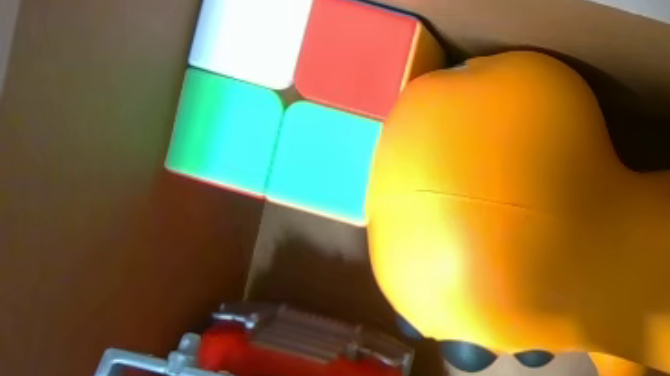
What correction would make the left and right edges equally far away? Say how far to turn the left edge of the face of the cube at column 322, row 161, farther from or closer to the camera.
turn it 26° closer to the camera
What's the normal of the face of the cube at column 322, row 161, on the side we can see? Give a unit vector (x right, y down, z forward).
[-0.42, -0.04, -0.91]
